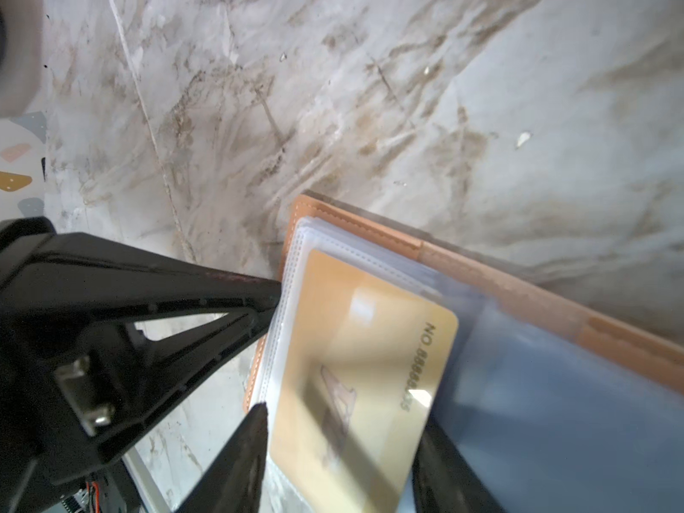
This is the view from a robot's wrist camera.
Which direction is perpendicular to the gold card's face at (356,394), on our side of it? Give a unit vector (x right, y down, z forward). [-0.57, 0.01, -0.82]
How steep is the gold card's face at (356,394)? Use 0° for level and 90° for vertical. 2°.
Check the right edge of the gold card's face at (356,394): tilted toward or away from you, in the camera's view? Toward.
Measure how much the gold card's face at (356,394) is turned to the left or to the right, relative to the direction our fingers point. 38° left.
